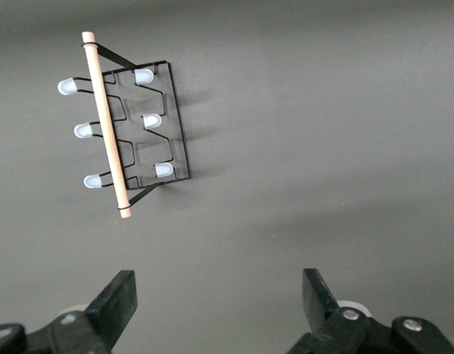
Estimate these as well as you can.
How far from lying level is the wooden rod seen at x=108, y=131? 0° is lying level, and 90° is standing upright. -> 4 deg
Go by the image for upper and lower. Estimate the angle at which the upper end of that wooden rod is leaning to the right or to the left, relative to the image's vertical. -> 12 deg to the left
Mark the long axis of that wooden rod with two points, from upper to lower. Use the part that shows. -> x=86, y=32 and x=126, y=217
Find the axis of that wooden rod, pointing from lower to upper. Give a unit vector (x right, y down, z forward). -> (-0.18, -0.98, -0.09)
